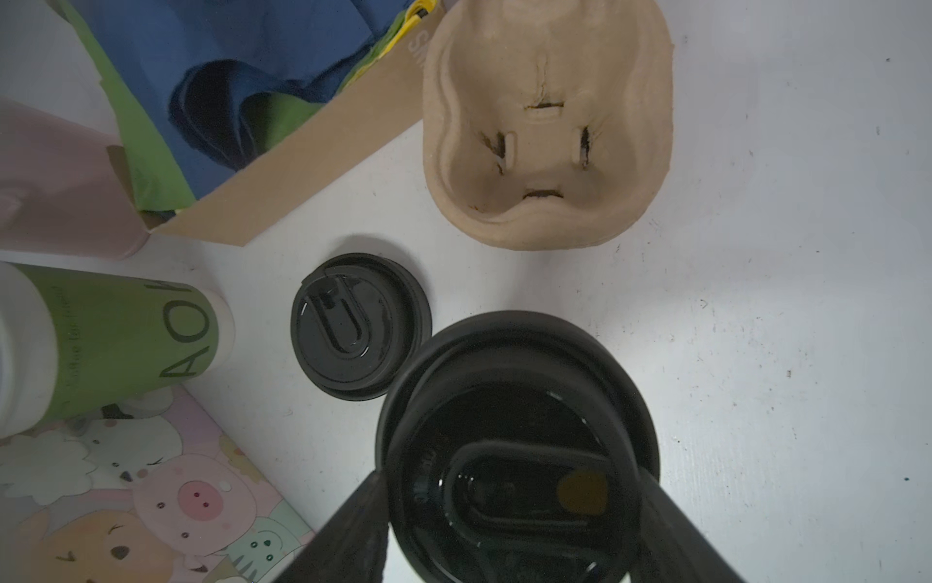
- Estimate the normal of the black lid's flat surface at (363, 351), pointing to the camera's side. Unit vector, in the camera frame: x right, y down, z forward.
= [-0.20, 0.02, -0.98]
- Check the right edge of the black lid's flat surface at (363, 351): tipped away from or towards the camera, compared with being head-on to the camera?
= Towards the camera
